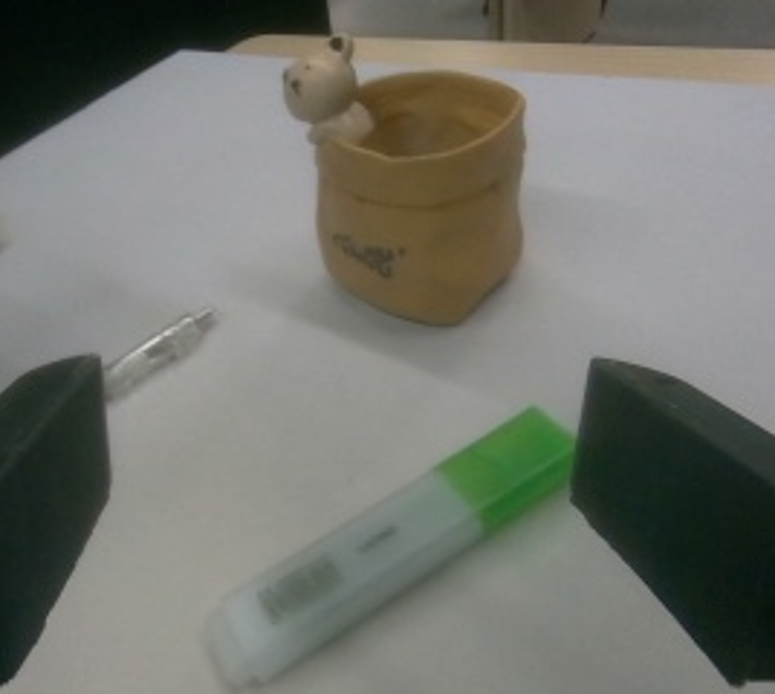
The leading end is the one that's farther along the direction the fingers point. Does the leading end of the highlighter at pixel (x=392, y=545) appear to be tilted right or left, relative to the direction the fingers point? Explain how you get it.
Ends: right (x=567, y=430); left (x=213, y=660)
Axis, left to right (right, down, forward): (0.81, -0.48, 0.33)
Fingers: (-0.16, -0.29, 0.94)
Result: Right
